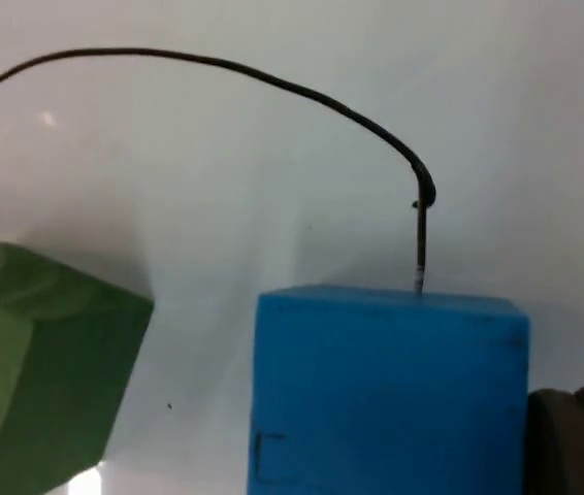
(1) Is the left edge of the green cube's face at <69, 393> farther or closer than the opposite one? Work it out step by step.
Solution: Normal (right, down, forward): (0.92, 0.29, -0.27)
Result: closer
